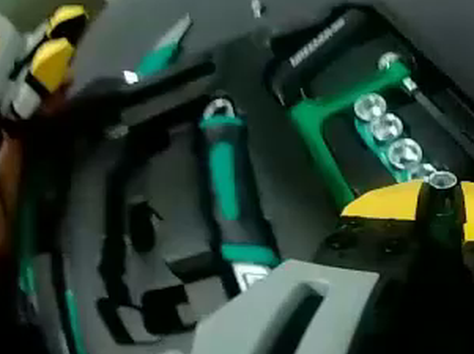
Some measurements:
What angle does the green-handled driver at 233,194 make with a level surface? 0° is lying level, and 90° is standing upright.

3°

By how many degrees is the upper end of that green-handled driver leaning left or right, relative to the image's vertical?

12° left

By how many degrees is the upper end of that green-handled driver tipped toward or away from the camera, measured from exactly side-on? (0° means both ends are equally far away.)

38° away from the camera

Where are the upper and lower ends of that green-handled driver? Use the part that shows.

219,98 and 260,288

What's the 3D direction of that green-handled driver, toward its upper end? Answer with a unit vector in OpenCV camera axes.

(-0.12, -0.78, 0.62)

